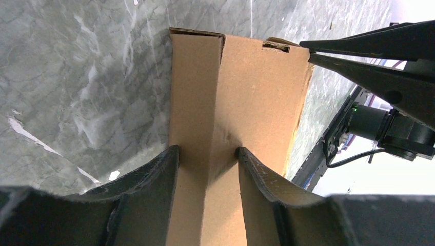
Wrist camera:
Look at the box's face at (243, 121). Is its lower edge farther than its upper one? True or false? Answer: True.
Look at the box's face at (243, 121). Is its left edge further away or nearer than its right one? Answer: Nearer.
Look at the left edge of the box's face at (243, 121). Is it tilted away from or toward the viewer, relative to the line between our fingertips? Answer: Toward the viewer.
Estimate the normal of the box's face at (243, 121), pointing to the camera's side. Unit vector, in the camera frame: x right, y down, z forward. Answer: x=0.66, y=0.31, z=-0.68
